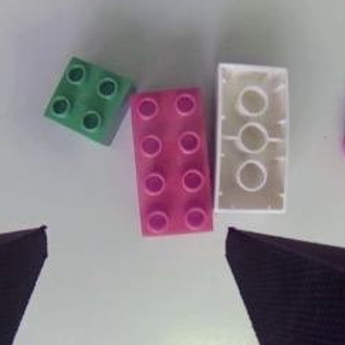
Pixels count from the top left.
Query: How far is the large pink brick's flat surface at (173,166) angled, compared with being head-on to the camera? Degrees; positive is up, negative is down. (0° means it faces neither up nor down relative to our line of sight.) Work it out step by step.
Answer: Normal (right, down, forward): (0.01, -0.01, -1.00)
Result: 1
